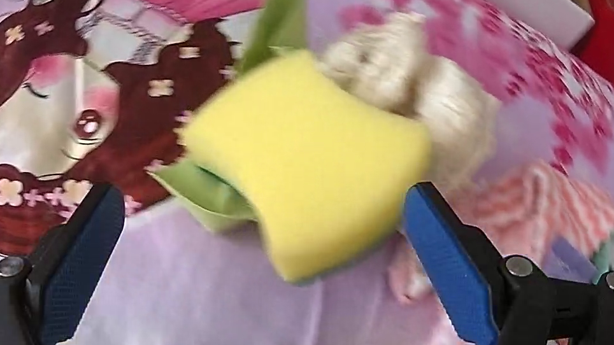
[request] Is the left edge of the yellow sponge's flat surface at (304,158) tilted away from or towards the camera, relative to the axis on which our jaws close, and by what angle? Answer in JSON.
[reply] {"direction": "away", "degrees": 18}
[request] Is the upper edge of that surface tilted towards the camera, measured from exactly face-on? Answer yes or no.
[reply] No
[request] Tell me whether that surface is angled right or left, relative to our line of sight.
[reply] Left
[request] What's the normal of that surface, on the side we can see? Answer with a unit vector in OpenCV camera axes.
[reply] [-0.21, -0.53, -0.82]
